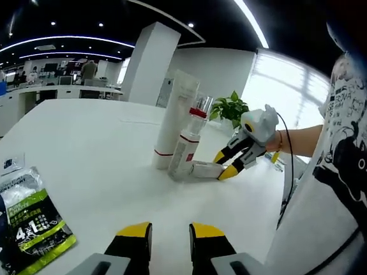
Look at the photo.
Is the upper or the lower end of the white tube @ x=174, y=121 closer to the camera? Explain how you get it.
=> Ends: upper x=189, y=73; lower x=159, y=169
Axis, lower to upper (right, down, forward): x=0.32, y=-0.92, z=-0.24
Result: Upper.
